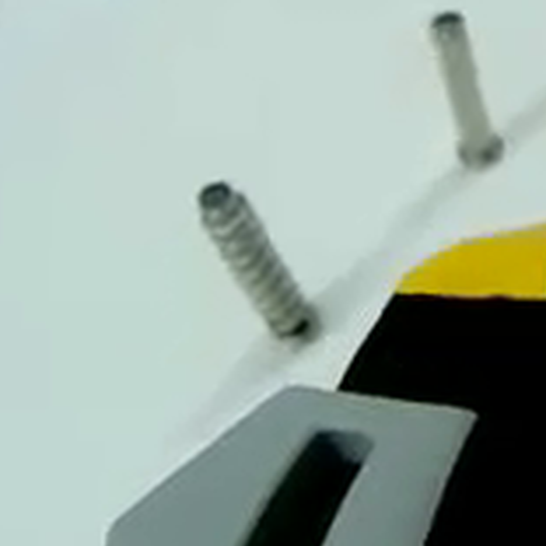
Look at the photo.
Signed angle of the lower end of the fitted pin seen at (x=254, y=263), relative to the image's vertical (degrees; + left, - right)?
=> -31
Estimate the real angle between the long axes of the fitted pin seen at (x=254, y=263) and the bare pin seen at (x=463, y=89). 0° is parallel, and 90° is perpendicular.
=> 1 deg
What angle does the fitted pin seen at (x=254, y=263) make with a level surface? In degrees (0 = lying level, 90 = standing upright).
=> 88 deg
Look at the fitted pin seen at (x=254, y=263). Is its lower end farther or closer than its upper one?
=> farther
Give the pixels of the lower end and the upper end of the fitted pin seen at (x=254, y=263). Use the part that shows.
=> (x=303, y=339) and (x=210, y=184)
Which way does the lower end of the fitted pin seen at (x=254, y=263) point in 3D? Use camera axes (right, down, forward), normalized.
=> [0.35, 0.63, 0.69]
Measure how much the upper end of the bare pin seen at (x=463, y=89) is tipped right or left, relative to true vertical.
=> 0 deg
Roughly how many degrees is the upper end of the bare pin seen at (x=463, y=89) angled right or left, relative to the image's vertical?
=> left by 15 deg
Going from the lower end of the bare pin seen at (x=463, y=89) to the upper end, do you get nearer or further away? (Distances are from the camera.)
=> nearer
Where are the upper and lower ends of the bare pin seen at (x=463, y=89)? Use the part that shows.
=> (x=444, y=11) and (x=484, y=166)
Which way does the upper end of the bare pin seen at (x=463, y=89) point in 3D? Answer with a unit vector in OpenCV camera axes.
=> [-0.37, -0.61, -0.70]
